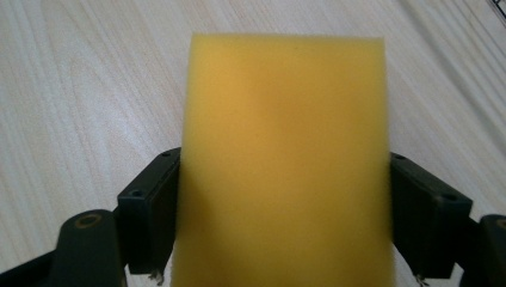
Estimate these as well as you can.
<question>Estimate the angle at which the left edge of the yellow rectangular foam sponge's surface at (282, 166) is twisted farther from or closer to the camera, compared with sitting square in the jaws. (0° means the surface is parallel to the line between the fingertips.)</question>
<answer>0 degrees</answer>
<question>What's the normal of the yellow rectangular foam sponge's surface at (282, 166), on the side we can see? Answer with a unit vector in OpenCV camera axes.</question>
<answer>x=0.00, y=-0.12, z=-0.99</answer>
